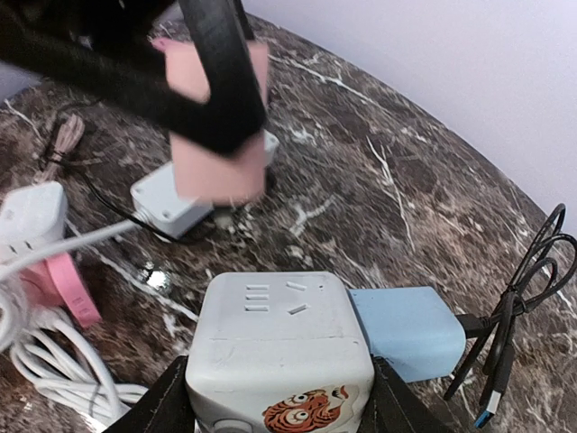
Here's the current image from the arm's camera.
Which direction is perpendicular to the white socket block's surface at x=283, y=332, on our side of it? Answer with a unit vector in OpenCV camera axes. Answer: x=0.03, y=-0.93, z=-0.37
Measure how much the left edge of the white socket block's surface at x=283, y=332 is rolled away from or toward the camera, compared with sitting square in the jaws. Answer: 1° toward
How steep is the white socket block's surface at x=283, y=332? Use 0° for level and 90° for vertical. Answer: 36°
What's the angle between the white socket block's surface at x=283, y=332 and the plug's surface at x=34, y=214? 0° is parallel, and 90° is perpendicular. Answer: 21°
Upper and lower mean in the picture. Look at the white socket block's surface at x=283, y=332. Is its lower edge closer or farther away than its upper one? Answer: closer
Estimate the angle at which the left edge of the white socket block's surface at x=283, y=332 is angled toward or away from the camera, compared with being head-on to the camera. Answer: 2° toward
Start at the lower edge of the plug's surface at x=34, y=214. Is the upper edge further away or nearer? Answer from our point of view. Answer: further away
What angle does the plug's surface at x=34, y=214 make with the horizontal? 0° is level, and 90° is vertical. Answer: 15°
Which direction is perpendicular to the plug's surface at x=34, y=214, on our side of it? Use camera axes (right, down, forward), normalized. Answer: x=0.15, y=-0.73, z=-0.66
